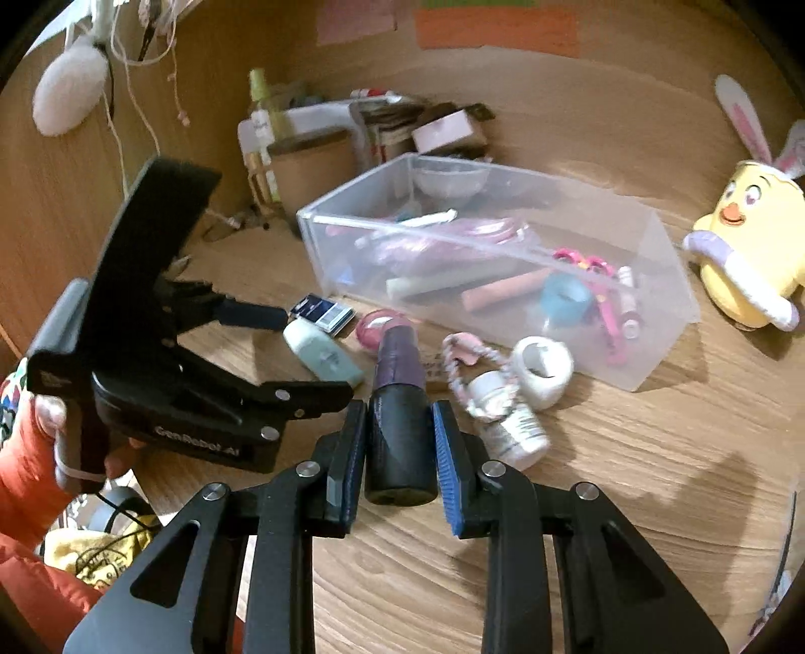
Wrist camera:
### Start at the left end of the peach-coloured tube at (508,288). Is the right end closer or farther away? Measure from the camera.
Closer.

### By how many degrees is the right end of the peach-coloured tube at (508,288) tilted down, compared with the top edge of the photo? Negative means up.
-18

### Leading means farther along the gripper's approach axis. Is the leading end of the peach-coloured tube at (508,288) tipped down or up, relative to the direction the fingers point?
Down.

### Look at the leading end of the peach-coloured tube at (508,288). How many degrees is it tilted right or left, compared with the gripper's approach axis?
Left by 39 deg.

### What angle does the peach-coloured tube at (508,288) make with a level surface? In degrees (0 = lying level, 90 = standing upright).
39 deg.

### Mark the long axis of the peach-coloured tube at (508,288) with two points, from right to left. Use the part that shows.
(554,274) and (462,303)

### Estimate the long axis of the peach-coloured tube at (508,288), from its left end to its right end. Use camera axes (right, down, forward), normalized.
x=0.61, y=-0.19, z=-0.77

